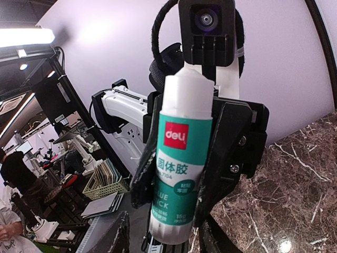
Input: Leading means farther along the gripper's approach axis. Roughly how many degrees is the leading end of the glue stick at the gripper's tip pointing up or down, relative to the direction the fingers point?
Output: 72 deg up.
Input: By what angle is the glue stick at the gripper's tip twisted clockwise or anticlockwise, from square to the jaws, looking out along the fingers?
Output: 7 deg clockwise.
